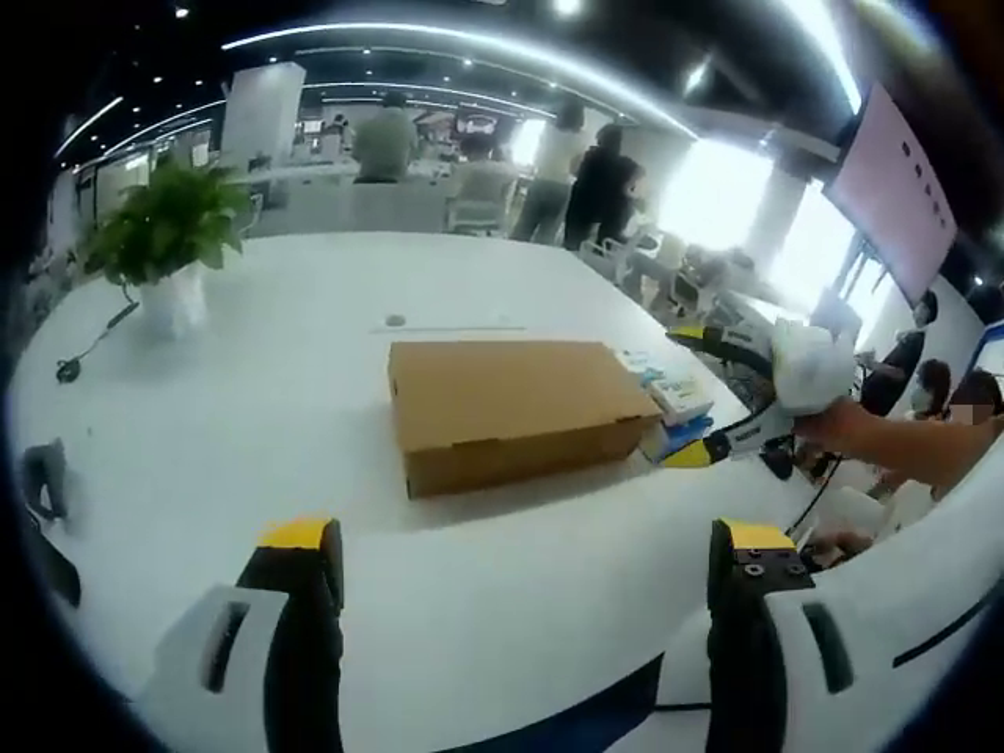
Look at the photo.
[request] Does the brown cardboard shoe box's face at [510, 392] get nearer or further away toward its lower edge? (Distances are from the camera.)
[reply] Nearer
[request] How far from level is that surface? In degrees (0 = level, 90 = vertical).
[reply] 1°
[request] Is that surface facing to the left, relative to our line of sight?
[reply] Nope
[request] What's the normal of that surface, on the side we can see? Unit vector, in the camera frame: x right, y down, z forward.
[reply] x=0.21, y=-0.75, z=-0.62
